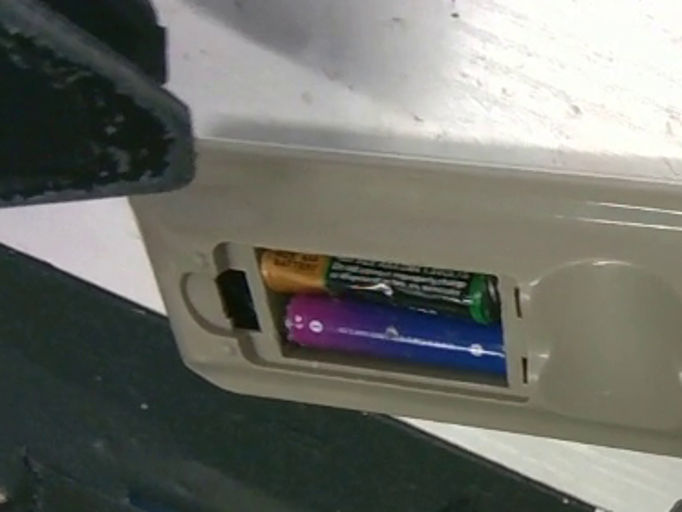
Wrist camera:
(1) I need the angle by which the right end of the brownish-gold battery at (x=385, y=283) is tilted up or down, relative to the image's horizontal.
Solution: 8° down
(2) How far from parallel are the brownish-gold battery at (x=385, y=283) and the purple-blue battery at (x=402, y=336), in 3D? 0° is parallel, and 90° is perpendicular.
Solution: 0°
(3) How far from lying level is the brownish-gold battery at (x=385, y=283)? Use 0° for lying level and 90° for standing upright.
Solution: 1°
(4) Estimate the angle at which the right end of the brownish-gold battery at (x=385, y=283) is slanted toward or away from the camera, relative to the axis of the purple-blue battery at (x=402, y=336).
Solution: 0°
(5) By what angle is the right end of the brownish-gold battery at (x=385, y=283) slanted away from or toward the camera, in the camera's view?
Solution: 33° toward
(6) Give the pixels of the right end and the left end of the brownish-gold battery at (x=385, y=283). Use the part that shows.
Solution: (x=500, y=300) and (x=257, y=265)
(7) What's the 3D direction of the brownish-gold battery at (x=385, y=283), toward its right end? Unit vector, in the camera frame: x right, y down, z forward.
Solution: (0.81, 0.09, -0.58)
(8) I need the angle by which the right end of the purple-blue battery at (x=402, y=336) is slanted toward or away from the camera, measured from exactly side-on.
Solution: 31° toward
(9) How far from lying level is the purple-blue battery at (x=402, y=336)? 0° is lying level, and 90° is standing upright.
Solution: 0°
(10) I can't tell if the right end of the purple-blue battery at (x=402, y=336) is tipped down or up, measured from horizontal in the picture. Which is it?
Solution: Down
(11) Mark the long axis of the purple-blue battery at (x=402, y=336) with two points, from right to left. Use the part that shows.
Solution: (x=508, y=352) and (x=284, y=318)
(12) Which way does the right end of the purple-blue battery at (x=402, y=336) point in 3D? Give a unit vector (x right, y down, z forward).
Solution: (0.82, 0.09, -0.57)
